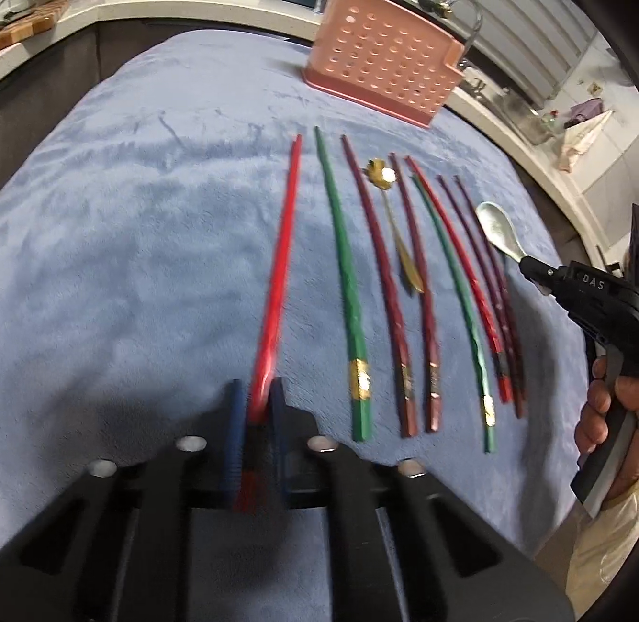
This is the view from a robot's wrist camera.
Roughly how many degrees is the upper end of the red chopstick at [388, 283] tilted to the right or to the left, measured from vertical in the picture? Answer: 13° left
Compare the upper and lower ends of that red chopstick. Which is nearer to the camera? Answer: Lower
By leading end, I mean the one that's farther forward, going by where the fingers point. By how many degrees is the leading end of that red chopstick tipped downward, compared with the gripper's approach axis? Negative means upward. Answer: -52
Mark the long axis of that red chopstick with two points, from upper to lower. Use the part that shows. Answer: [342, 135] and [409, 437]
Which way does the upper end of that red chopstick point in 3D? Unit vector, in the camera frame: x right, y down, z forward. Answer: [-0.09, -0.92, 0.37]
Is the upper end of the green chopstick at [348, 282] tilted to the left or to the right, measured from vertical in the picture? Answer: Left
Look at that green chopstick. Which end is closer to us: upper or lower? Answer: Lower
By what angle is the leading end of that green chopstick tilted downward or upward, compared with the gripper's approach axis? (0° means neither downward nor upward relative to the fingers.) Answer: 51° up
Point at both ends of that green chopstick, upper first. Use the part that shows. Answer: [315, 126] and [362, 441]
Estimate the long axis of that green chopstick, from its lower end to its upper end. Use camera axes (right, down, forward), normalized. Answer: [-0.08, -0.92, 0.39]
